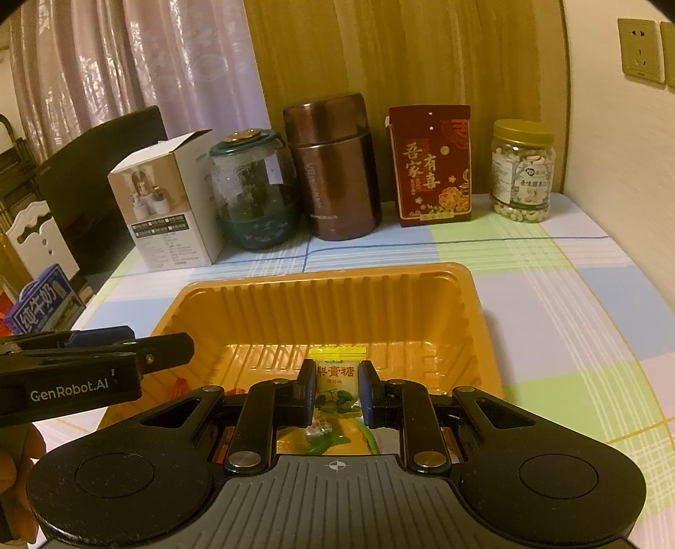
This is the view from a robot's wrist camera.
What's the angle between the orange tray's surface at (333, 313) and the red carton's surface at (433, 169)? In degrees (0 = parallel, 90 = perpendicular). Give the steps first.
Normal (right, down, forward): (-0.17, 0.39, -0.91)
Other normal: (-0.03, 0.59, -0.81)
Result: 15 degrees
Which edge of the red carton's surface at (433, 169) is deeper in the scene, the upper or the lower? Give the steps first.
Normal (right, down, forward): (-0.03, 0.59, -0.81)
Result: the lower edge
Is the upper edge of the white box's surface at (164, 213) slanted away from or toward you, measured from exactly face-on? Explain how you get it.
Normal (right, down, forward): (-0.07, 0.60, -0.80)
Result: toward me
